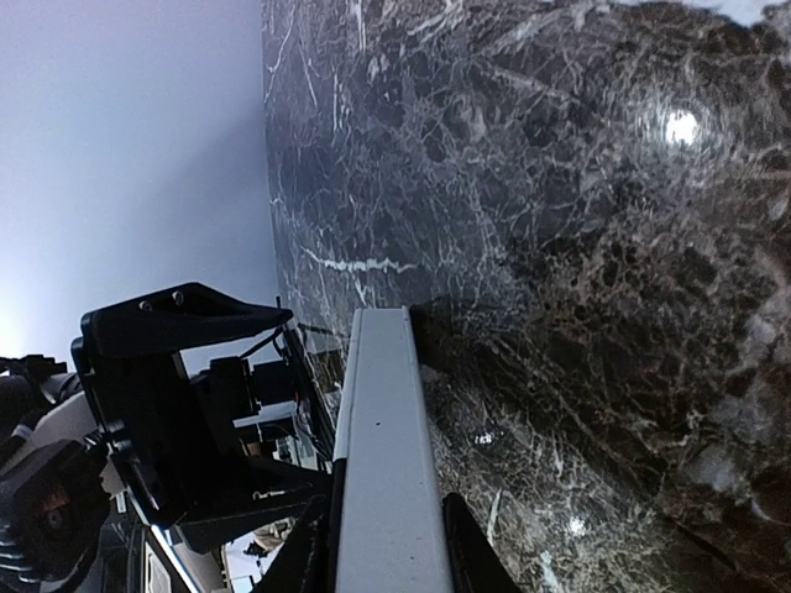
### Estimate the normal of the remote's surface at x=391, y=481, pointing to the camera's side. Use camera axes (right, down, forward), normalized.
(-0.04, -0.94, -0.33)

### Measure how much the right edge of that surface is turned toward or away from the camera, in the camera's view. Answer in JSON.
{"direction": "toward", "degrees": 4}

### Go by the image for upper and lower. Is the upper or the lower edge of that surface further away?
Upper

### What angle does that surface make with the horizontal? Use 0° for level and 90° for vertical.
89°

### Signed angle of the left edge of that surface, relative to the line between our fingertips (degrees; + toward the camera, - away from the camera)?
-3

